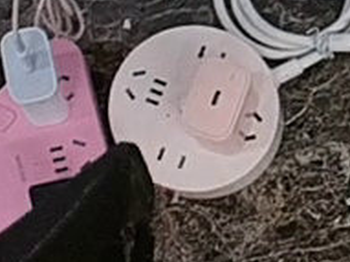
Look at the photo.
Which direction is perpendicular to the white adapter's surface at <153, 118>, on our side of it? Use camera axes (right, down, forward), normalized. [-0.22, -0.23, -0.95]
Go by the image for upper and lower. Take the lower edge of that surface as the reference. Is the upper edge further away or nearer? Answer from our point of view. further away
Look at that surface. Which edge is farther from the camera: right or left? the left edge
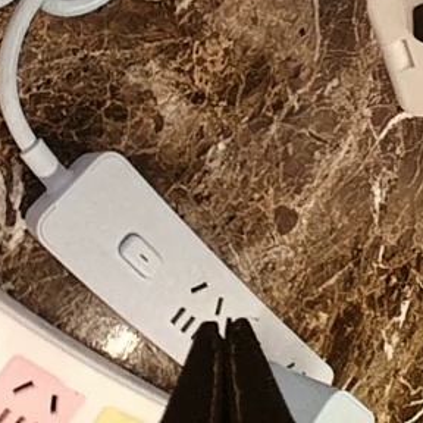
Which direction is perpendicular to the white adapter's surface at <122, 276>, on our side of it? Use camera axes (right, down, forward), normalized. [0.56, 0.09, -0.83]
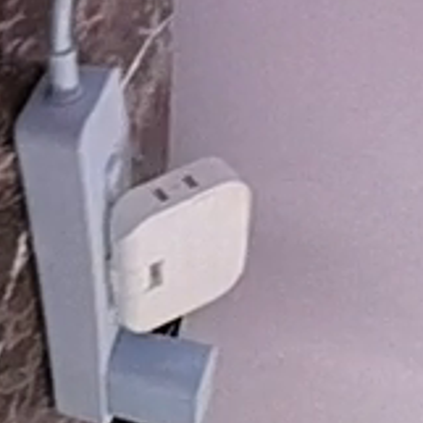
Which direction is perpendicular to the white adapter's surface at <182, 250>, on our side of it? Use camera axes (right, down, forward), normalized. [0.49, 0.60, -0.63]
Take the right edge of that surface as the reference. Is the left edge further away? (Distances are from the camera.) no
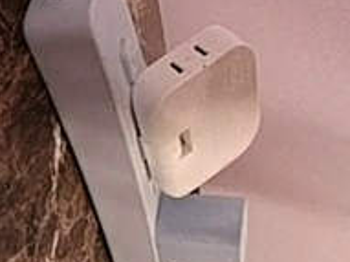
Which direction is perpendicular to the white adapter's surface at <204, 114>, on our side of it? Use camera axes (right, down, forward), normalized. [0.56, 0.55, -0.62]
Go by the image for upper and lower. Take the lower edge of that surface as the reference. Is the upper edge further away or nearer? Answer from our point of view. nearer
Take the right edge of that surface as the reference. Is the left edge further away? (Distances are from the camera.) no
